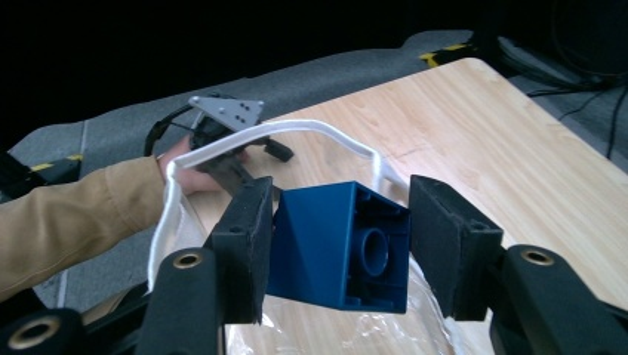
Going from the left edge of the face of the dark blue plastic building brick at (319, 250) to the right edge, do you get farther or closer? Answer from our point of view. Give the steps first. Normal (right, down, forward): x=-0.60, y=-0.28, z=-0.75
Result: Closer.
